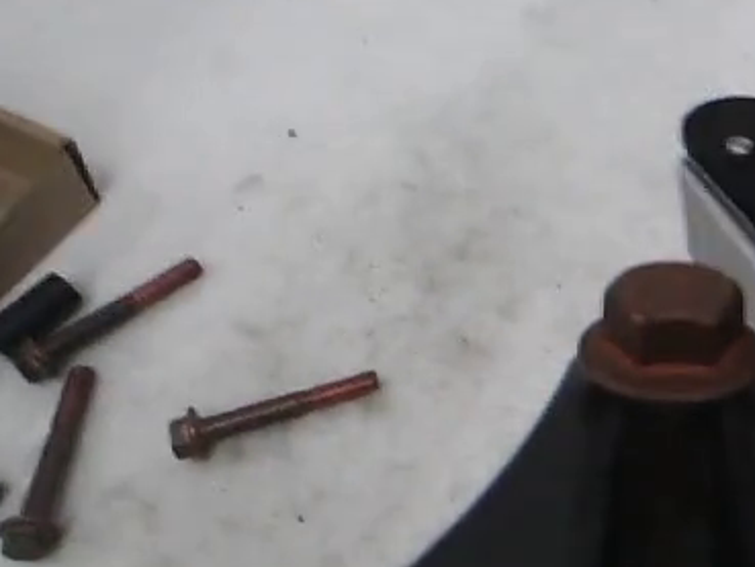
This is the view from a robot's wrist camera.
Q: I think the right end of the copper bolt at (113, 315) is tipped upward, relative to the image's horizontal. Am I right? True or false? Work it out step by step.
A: Ends: right (199, 264); left (20, 371)
Result: True
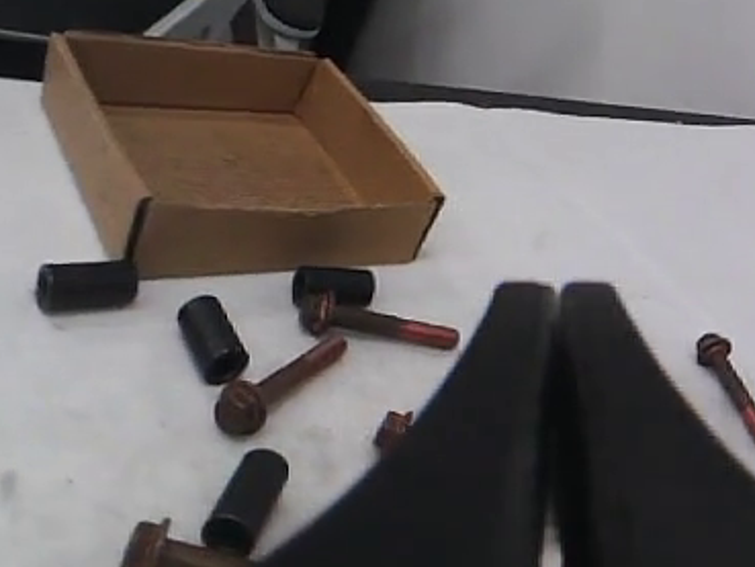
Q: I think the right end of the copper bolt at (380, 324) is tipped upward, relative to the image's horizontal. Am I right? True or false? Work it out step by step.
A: Ends: right (458, 341); left (300, 307)
Result: False
